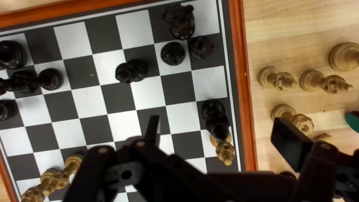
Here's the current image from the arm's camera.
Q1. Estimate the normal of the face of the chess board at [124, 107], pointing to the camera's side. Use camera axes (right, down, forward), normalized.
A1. [-0.06, 0.22, -0.97]

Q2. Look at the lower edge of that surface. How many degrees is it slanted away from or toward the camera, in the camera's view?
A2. away by 15°

